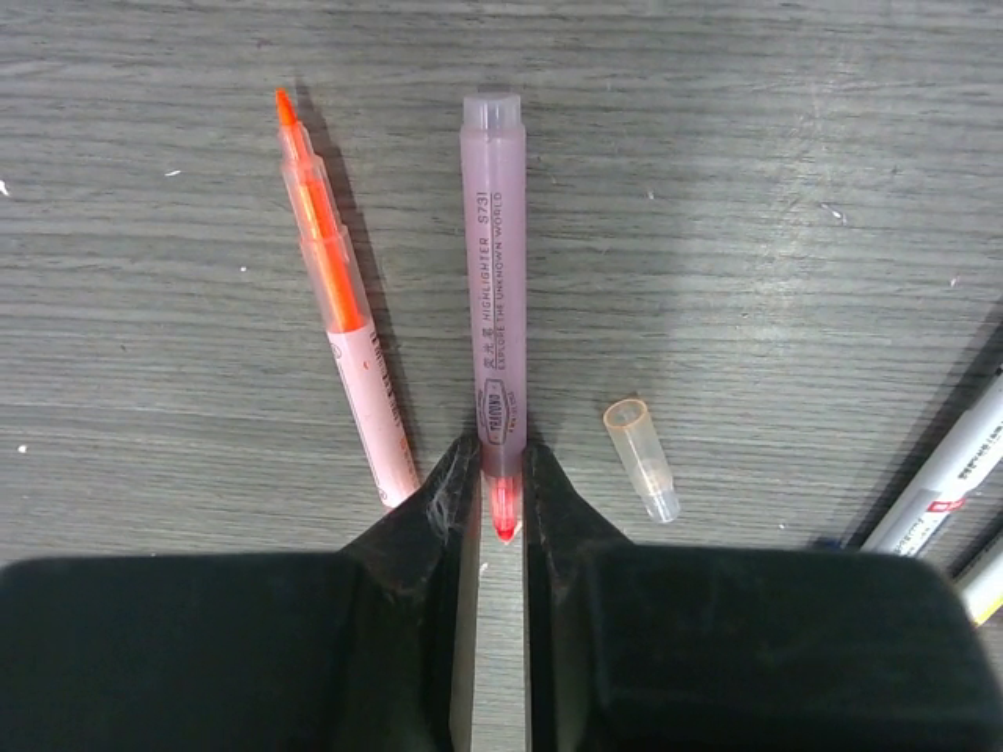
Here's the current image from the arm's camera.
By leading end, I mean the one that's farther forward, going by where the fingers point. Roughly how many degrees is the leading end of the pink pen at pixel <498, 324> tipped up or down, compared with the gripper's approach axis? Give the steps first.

Ends: upper <493, 94>; lower <503, 541>
Axis, lower to upper (right, down, forward): x=-0.02, y=-0.85, z=-0.53
Fingers: x=0.00, y=-0.77, z=0.64
Result: up by 72 degrees

